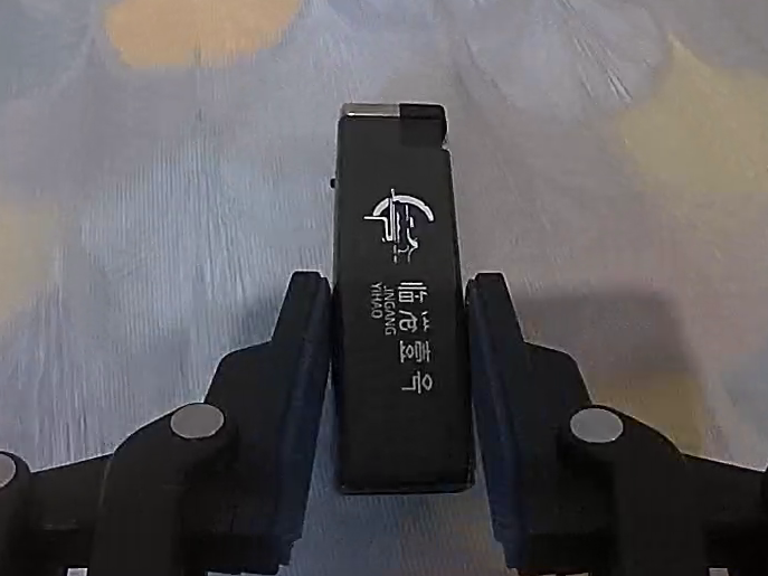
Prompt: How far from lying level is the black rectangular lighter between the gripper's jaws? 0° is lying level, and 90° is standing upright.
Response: 8 deg

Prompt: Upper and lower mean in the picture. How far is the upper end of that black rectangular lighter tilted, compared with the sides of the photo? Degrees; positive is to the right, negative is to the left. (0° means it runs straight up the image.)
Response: -2

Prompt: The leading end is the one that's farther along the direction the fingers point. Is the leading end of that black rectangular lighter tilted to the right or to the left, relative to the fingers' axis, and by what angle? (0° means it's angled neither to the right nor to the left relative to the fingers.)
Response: left by 1 deg

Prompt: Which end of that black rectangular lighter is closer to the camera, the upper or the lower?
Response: lower

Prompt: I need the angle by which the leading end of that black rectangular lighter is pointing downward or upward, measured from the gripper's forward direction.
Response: up by 30 deg

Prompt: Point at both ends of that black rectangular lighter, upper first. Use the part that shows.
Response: (394, 101) and (410, 496)

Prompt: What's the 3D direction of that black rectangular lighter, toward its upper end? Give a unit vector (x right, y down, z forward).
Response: x=-0.02, y=-0.87, z=0.50

